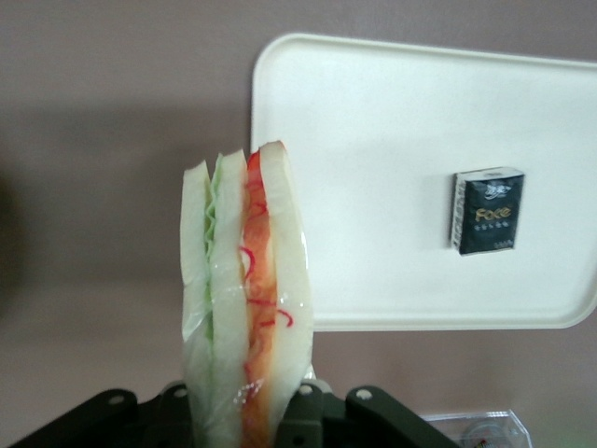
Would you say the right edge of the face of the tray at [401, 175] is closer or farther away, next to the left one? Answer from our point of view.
Farther away
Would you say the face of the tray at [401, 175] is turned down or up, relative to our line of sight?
Down
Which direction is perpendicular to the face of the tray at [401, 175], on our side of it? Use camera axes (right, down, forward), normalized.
(0.10, 0.36, -0.93)
